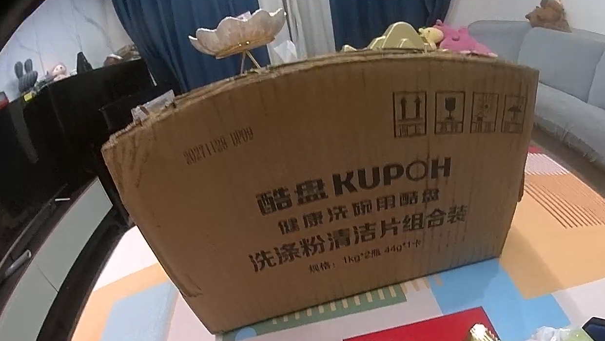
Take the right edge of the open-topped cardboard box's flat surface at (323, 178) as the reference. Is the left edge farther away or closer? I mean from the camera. Closer.
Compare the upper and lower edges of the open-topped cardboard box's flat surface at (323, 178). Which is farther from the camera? Lower.
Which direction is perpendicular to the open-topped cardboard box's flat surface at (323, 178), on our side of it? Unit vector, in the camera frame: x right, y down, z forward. [0.12, 0.39, -0.91]
